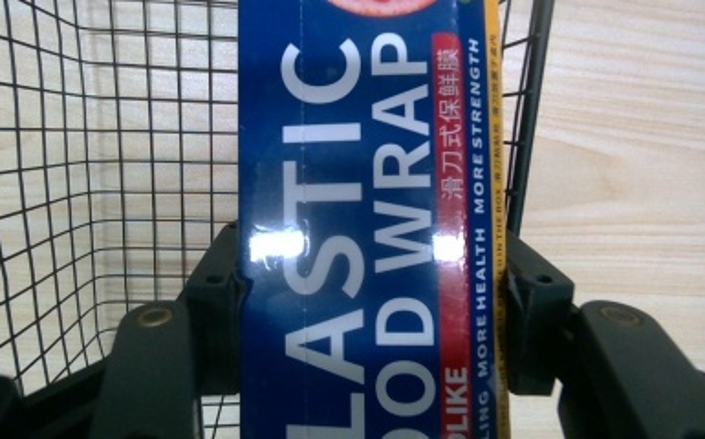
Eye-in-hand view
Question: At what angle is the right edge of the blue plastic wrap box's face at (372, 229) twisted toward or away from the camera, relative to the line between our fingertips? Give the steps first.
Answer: Normal (right, down, forward): [0.03, 0.03, -1.00]
Line between the fingertips: [1.00, 0.00, 0.08]
Result: 3 degrees toward the camera

